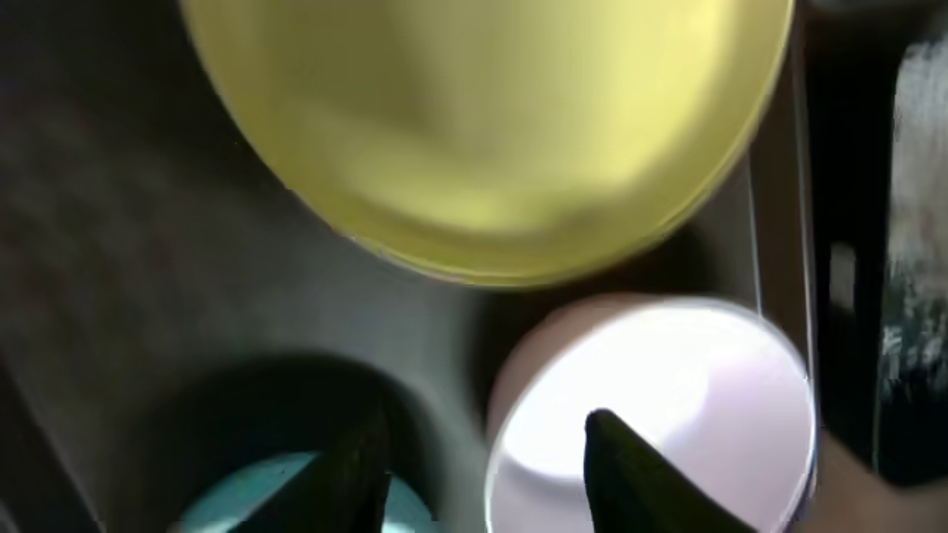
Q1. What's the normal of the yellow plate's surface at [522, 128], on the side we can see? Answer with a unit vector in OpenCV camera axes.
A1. (0.18, 0.19, -0.97)

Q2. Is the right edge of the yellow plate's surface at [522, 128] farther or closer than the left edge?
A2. farther

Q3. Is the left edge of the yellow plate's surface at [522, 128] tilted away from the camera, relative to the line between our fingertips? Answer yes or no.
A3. no

